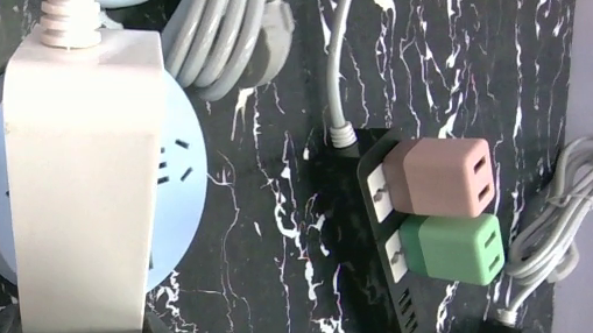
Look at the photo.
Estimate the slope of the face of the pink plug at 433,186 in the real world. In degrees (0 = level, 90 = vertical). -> 90°
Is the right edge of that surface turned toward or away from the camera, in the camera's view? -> toward the camera
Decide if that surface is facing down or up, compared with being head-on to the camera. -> down
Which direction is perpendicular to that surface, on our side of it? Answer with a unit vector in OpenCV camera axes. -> [-0.53, 0.52, -0.67]
